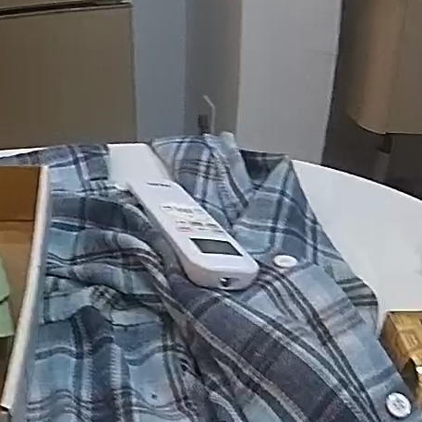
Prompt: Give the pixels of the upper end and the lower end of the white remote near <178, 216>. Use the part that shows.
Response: <113, 142> and <239, 293>

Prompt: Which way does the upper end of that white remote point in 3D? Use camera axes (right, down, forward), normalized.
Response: x=-0.35, y=-0.35, z=0.87

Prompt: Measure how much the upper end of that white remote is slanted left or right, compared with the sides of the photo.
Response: 40° left.

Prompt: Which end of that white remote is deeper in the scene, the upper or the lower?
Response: Upper.

